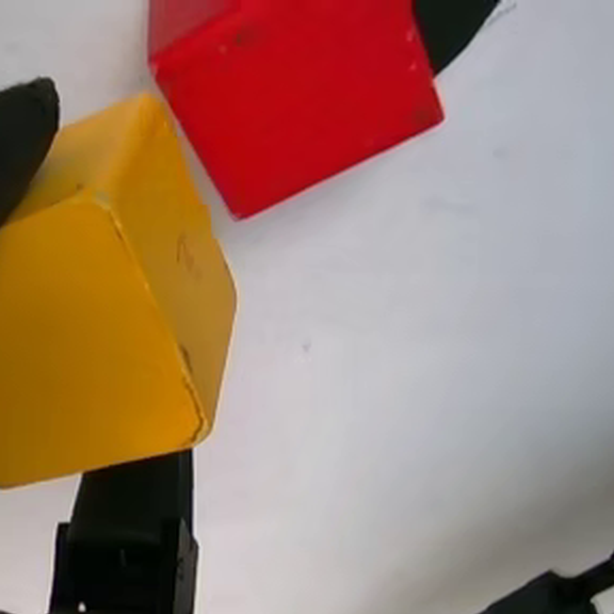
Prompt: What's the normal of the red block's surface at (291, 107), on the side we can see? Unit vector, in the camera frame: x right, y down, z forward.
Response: (0.04, 0.66, -0.75)

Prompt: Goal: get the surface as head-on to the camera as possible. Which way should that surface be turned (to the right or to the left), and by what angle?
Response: Turn it left by 3°.

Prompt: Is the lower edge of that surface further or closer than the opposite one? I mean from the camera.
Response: Further.

